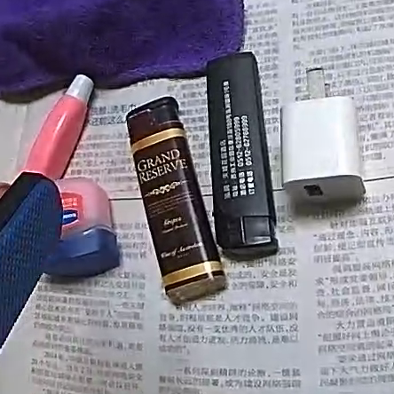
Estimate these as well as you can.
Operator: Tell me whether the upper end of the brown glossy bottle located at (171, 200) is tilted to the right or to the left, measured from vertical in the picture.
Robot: Left
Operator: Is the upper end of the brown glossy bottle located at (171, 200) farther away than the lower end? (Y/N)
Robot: Y
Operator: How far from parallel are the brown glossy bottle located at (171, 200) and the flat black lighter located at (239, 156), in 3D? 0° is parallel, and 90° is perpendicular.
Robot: 11°
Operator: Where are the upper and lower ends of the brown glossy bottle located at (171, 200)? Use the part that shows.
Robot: (149, 99) and (197, 300)
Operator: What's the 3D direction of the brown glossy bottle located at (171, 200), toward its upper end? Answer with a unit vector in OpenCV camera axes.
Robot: x=-0.22, y=-0.90, z=0.37
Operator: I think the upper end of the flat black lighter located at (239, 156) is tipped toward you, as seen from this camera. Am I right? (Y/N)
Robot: N
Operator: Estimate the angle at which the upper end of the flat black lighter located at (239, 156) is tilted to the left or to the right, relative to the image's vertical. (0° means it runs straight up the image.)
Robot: Left by 5°
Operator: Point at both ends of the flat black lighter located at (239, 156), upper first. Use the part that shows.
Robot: (231, 53) and (248, 260)
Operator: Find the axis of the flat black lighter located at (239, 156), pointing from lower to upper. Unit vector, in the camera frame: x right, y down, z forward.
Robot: x=-0.04, y=-0.95, z=0.32
